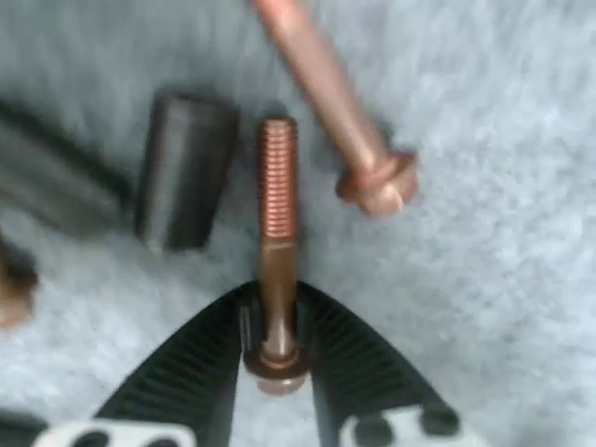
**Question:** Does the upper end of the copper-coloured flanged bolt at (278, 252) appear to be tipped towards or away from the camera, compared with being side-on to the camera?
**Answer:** Towards the camera

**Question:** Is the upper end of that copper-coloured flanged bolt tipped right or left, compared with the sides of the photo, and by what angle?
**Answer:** 0 degrees

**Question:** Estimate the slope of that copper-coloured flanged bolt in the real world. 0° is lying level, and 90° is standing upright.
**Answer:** 14 degrees

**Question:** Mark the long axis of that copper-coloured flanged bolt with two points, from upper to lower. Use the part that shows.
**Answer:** (278, 116) and (278, 394)

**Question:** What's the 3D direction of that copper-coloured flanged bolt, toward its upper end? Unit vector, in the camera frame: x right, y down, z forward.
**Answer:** x=0.01, y=-0.96, z=-0.28

